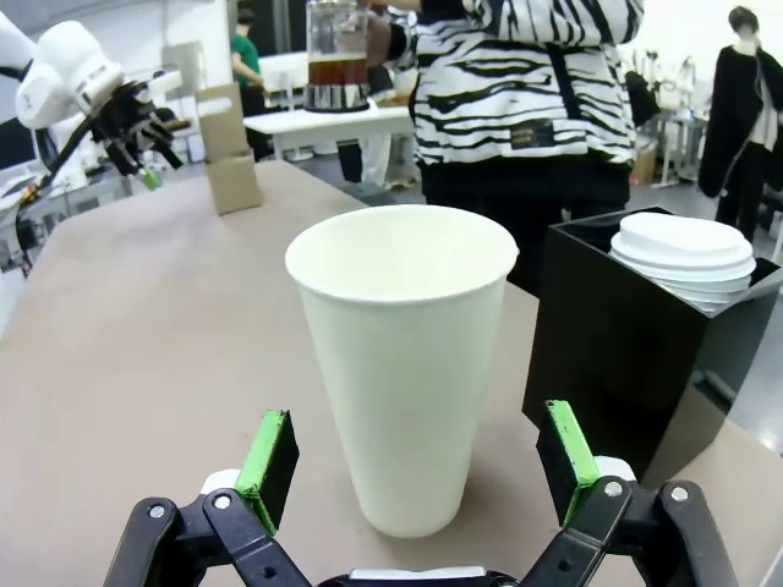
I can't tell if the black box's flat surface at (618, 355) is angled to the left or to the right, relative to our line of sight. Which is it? left
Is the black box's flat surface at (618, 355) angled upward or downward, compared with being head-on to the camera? down
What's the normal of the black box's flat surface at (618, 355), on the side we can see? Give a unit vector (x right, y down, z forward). [-0.91, 0.25, -0.32]
